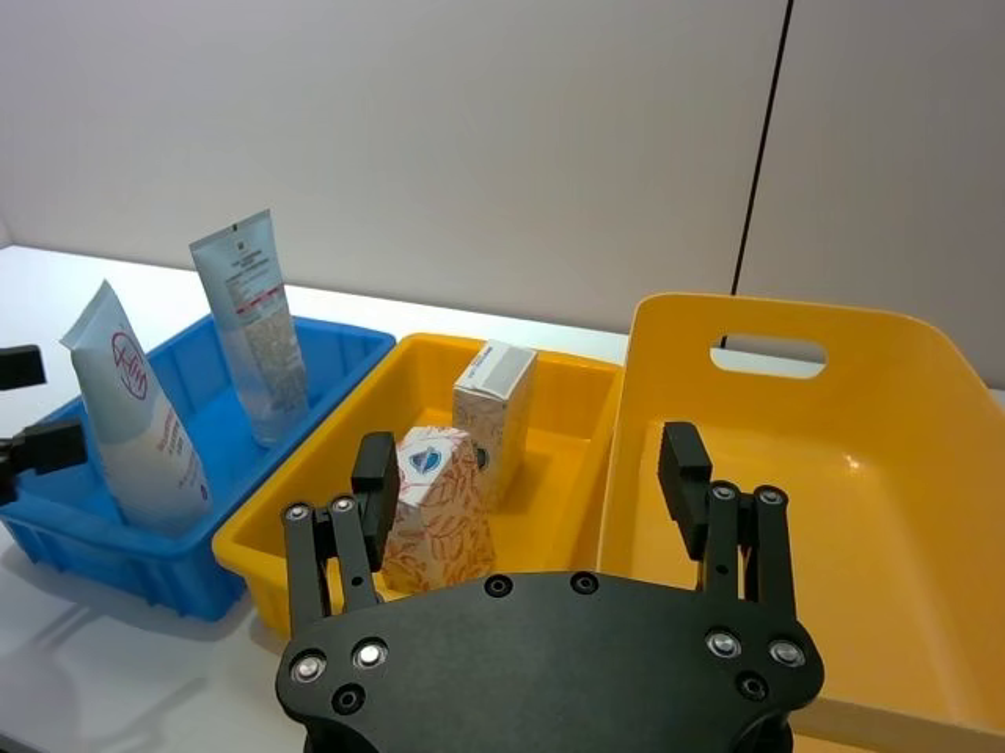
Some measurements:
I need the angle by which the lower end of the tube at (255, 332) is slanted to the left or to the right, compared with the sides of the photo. 15 degrees to the right
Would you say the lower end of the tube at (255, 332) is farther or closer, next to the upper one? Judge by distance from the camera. farther
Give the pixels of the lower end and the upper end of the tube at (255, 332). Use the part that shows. (285, 442) and (224, 215)
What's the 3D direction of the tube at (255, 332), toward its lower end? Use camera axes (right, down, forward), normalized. (0.12, 0.93, 0.34)
